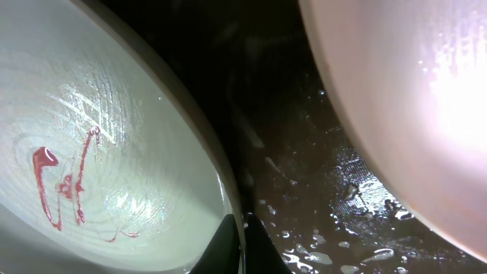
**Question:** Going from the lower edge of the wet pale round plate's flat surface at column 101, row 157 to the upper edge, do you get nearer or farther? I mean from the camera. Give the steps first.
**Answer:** Normal (right, down, forward): (-0.23, 0.48, -0.85)
Result: Nearer.

